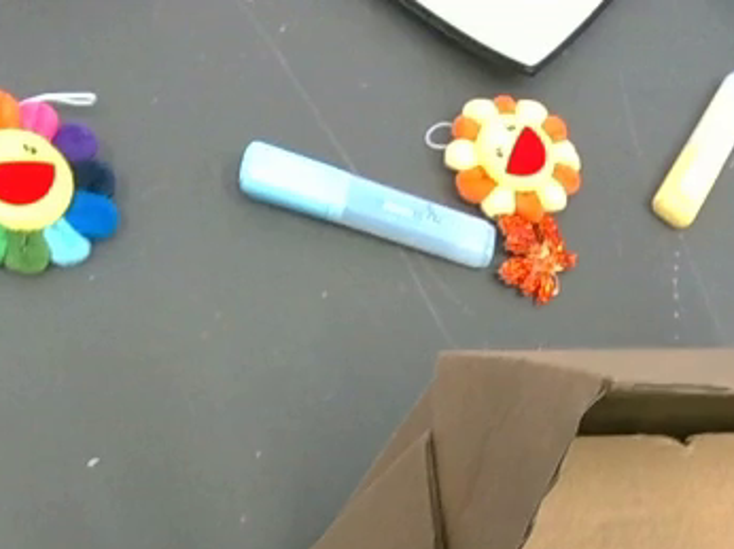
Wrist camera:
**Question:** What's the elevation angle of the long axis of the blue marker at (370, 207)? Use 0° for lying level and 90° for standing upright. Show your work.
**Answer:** Ends: left (241, 164); right (495, 249)
Axis, right to left (right, down, forward): x=-0.94, y=-0.28, z=-0.19
Up: x=0.27, y=-0.50, z=-0.82
Result: 3°

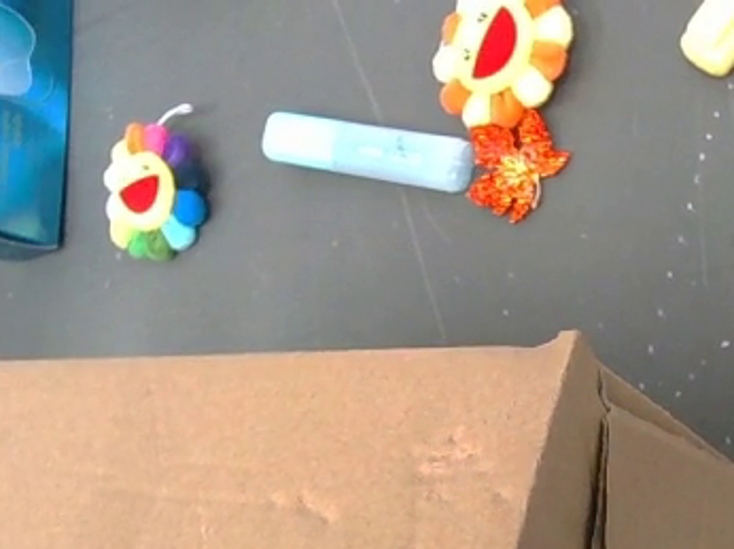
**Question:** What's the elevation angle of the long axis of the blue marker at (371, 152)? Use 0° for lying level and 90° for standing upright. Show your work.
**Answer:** Ends: right (472, 168); left (264, 135)
Axis, left to right (right, down, forward): x=0.76, y=0.15, z=-0.63
Up: x=-0.63, y=-0.25, z=-0.73
Result: 3°

